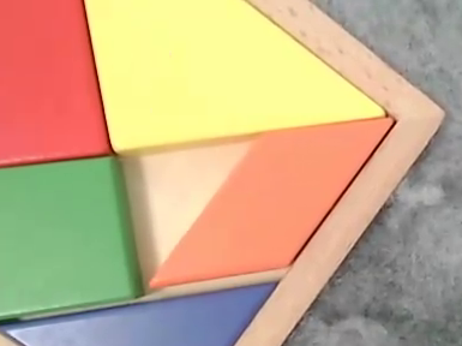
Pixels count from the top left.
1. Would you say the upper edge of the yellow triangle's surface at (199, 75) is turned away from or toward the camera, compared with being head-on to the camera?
away from the camera
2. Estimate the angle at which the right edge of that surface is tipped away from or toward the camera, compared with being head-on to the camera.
toward the camera by 8 degrees
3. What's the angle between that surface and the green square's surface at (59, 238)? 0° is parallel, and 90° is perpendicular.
1 degree
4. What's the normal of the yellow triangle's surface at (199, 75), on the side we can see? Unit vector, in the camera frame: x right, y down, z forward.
[-0.09, -0.18, -0.98]
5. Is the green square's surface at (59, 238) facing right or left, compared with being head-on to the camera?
left
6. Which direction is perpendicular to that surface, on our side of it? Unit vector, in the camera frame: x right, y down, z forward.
[-0.10, -0.19, -0.98]
